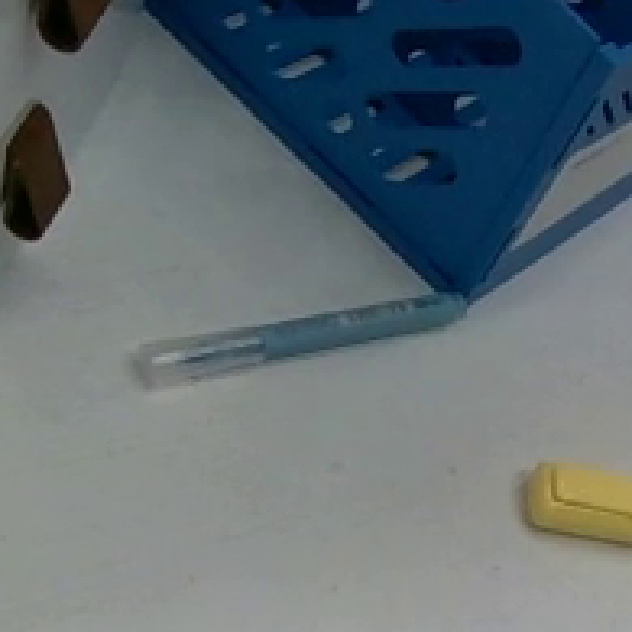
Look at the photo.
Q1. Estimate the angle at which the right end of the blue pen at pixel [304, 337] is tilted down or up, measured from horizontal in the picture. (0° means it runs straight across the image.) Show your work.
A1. Ends: right [468, 304]; left [134, 371]
Result: 11° up

